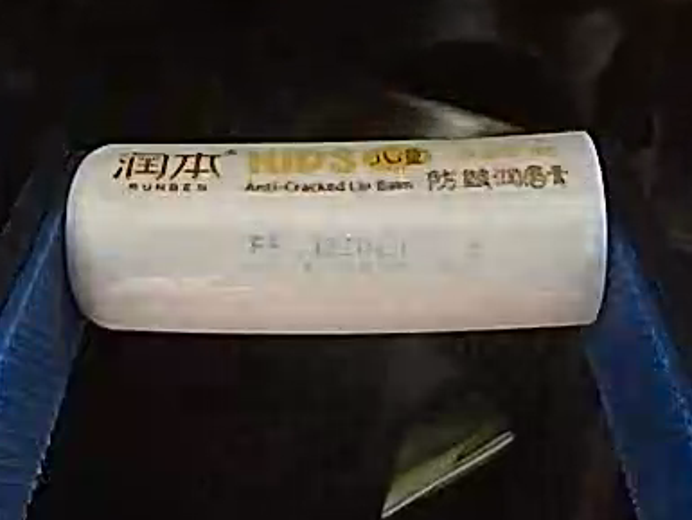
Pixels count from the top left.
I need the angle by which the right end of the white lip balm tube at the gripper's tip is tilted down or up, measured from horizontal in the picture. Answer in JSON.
{"direction": "none", "degrees": 0}
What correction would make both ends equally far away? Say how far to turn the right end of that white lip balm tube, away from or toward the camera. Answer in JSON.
{"turn": "away", "degrees": 2}
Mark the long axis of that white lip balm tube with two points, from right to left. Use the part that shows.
[607, 234] and [67, 235]
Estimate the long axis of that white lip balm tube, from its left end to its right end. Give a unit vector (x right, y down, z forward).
(1.00, 0.00, -0.03)
